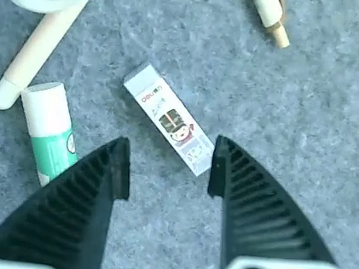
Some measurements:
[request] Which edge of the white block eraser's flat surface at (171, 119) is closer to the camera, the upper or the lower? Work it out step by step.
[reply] Normal (right, down, forward): (0.15, 0.32, -0.93)
Result: upper
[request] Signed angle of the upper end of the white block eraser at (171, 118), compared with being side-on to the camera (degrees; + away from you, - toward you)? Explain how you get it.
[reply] Ends: upper (134, 70); lower (210, 168)
Axis, lower to upper (right, down, forward): (-0.58, -0.74, -0.35)
Result: -18
